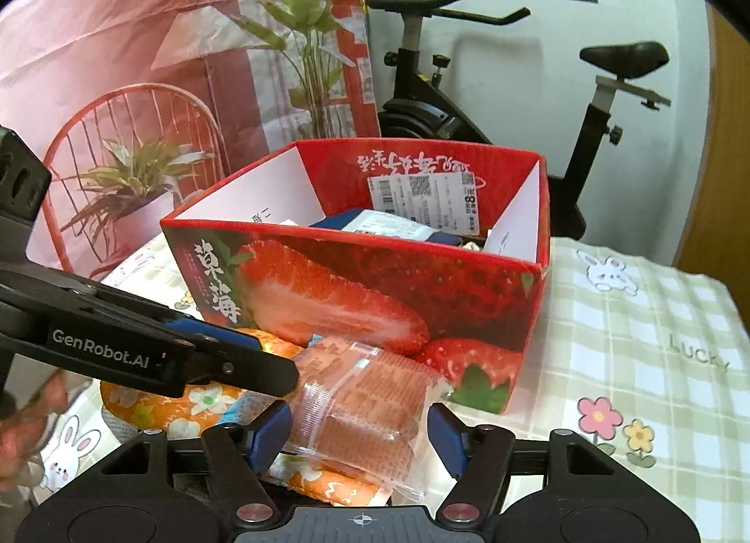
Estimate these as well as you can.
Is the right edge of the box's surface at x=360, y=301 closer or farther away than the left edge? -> Closer.
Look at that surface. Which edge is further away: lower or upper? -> Lower.
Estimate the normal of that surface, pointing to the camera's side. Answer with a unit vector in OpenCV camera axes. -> (-0.41, 0.54, -0.73)
